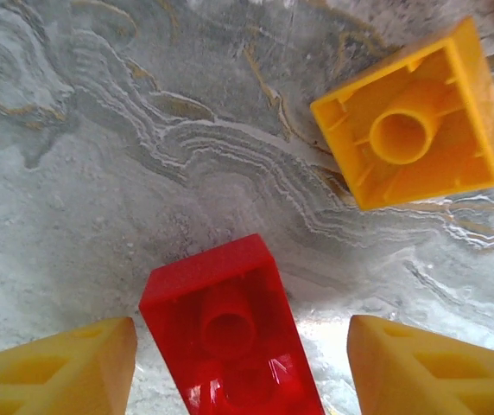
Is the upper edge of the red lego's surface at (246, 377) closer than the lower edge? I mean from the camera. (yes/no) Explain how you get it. Normal (right, down, forward): (0.13, 0.21, -0.97)
Result: Yes.
